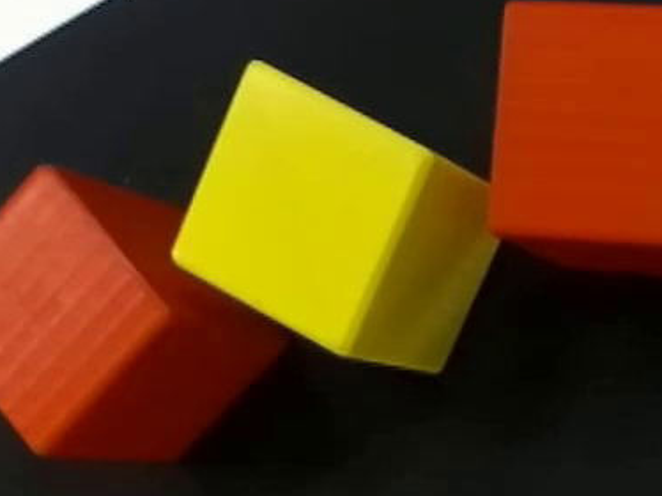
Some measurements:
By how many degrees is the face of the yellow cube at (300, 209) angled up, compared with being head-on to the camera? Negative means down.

12

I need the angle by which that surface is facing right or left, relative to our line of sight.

Left by 32°.

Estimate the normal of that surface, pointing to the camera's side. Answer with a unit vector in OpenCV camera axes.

[-0.50, -0.15, -0.85]

